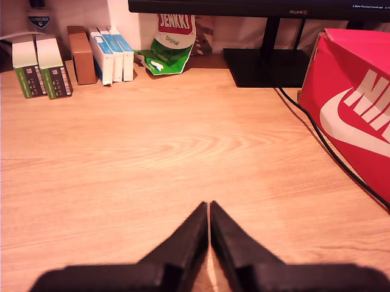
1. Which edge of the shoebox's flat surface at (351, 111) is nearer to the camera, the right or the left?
right
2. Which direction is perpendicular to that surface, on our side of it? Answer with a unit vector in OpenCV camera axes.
[-0.98, 0.00, -0.19]
